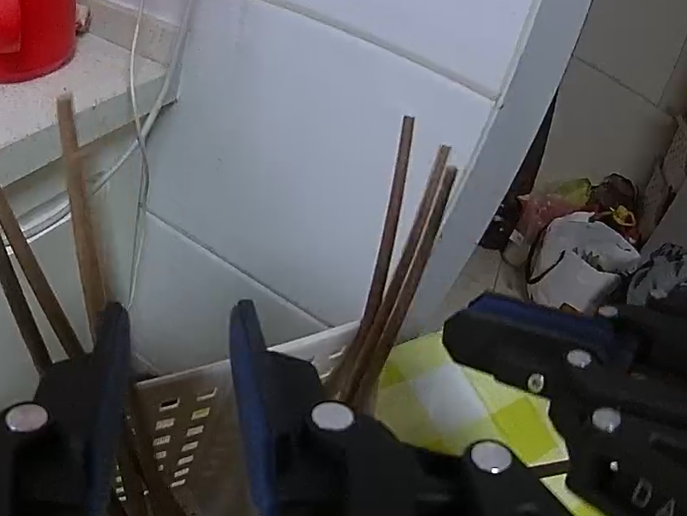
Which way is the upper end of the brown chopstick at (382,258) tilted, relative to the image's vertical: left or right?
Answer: Right.
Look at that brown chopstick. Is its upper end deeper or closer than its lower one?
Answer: Closer.
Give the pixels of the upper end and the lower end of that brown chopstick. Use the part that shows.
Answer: (412,116) and (342,397)
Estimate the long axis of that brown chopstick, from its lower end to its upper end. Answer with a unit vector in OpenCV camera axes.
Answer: [0.22, -0.95, -0.23]
